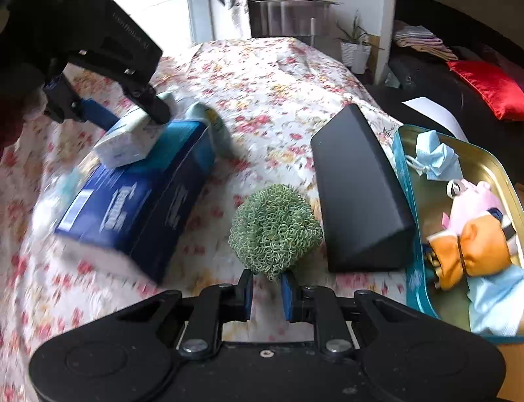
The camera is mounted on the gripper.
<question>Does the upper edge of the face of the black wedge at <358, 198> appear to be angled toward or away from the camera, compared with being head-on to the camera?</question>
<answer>Away</answer>
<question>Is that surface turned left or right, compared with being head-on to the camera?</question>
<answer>Left</answer>
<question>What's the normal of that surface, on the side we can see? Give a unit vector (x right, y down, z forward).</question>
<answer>[-0.82, -0.40, -0.40]</answer>
